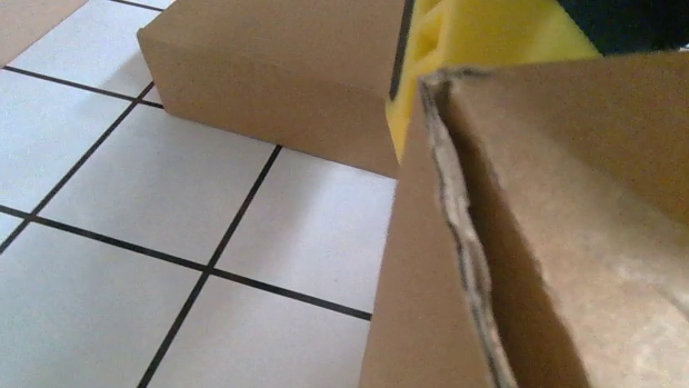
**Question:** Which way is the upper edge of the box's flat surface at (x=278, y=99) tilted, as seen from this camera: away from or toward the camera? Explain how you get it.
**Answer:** Normal (right, down, forward): x=-0.34, y=0.68, z=-0.65
Result: toward the camera

